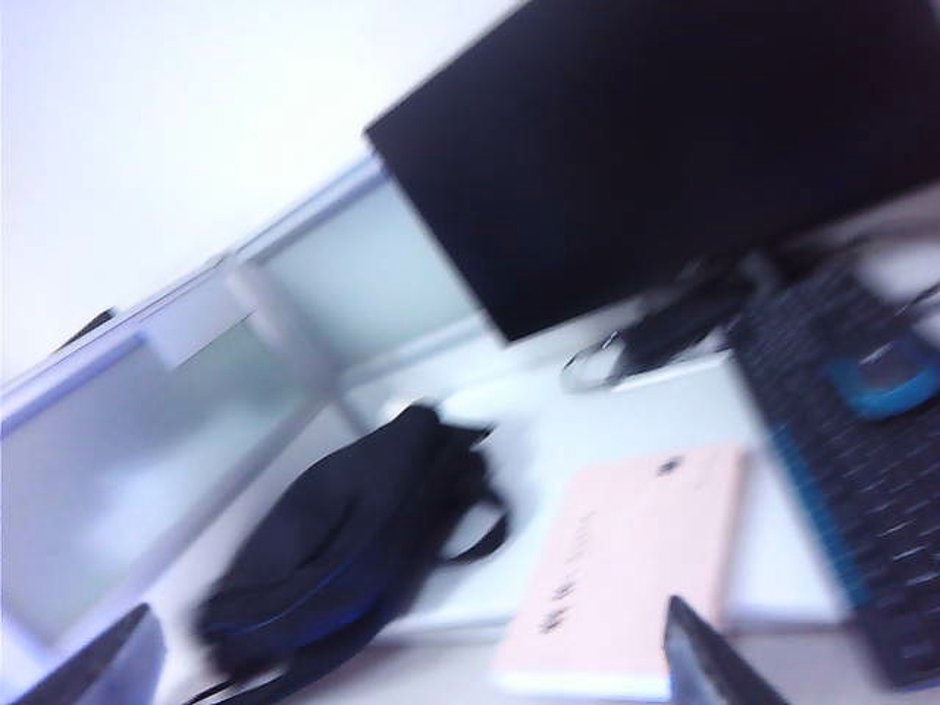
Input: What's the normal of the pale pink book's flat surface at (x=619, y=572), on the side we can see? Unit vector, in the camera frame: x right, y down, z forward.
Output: x=-0.54, y=-0.79, z=-0.29
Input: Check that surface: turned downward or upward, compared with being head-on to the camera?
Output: up
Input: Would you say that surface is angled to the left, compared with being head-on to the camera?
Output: yes
